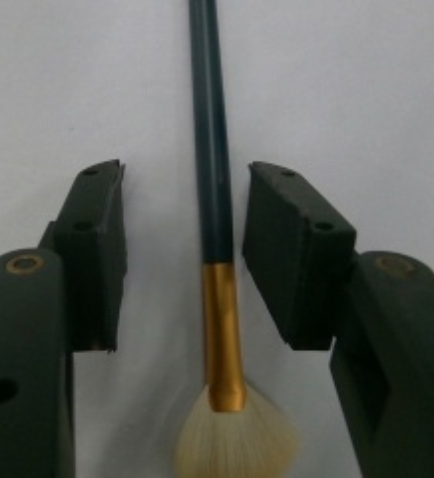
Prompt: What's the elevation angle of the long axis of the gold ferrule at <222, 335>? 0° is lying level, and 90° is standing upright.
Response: 4°

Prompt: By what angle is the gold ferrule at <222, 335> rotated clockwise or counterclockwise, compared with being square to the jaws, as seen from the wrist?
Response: 5° counterclockwise

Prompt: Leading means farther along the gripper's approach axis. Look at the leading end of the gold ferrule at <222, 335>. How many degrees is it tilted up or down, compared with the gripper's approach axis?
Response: 68° up

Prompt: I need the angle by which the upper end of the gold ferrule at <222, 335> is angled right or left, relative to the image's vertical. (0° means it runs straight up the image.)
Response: 5° left

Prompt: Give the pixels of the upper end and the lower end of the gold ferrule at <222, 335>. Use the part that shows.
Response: <216, 263> and <228, 411>

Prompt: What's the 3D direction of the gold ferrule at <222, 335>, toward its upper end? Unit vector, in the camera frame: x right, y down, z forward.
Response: x=-0.08, y=-0.99, z=0.06

